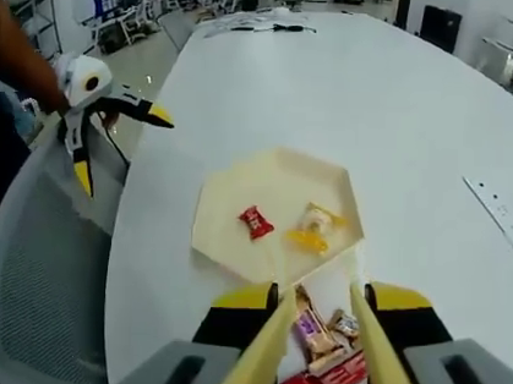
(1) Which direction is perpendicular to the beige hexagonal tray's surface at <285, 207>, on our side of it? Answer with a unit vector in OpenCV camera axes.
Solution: [-0.13, -0.67, -0.73]
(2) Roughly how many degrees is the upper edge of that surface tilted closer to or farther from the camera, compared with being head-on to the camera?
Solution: 39° farther
